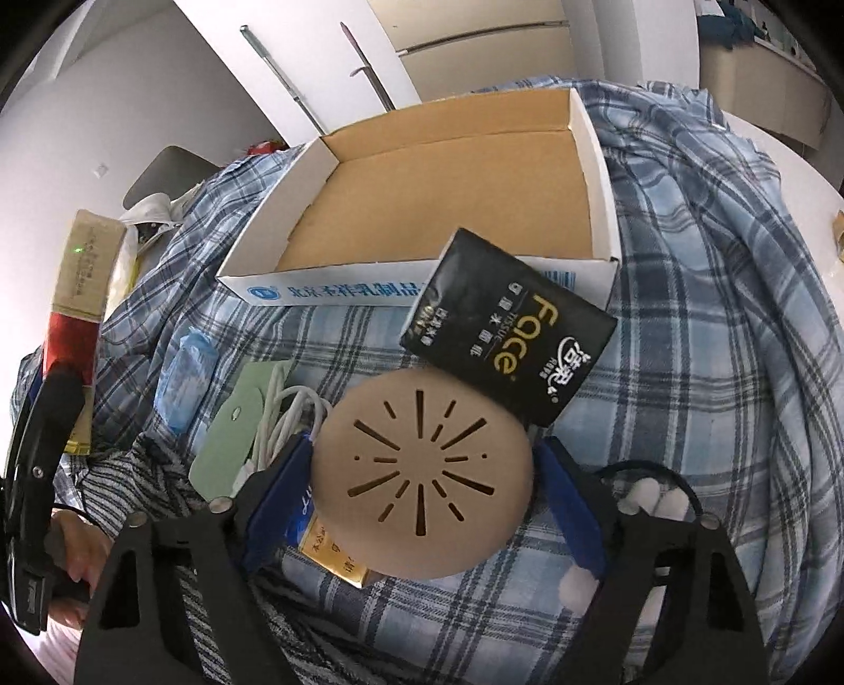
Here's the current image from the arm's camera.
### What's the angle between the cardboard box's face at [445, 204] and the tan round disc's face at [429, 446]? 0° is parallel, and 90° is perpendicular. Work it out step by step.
Normal (right, down, forward): [-0.35, -0.42, -0.84]
Other normal: [-0.05, -0.65, -0.76]
Result: 22°

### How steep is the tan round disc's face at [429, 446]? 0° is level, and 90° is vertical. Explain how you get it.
Normal (right, down, forward): [-0.05, -0.65, -0.76]
Up: [-0.35, -0.44, -0.83]
Result: 22°

